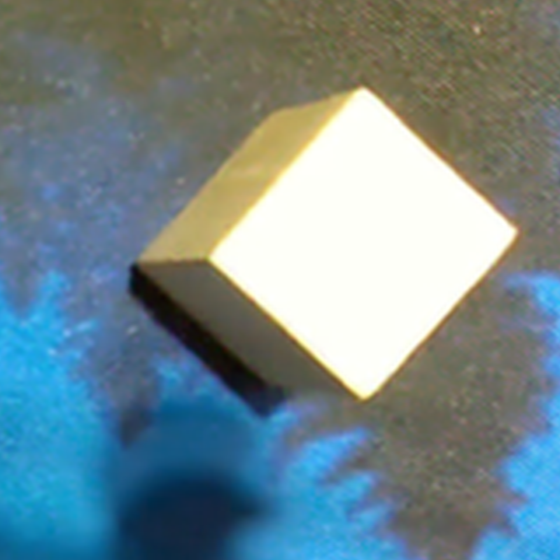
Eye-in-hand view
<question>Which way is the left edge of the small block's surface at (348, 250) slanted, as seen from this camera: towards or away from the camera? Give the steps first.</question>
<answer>Normal (right, down, forward): (0.39, -0.01, -0.92)
Result: Towards</answer>
